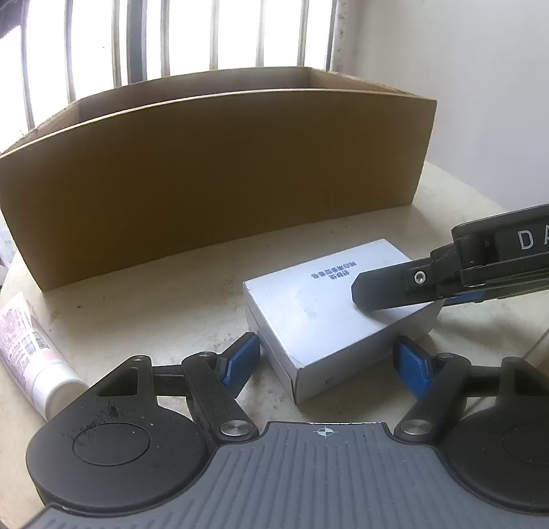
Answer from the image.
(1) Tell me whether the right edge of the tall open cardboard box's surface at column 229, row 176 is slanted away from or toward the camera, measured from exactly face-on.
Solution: away from the camera
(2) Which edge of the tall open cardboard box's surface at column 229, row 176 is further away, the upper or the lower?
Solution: the lower edge
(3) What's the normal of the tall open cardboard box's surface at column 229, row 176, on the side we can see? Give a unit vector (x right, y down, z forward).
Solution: x=0.33, y=0.63, z=-0.70
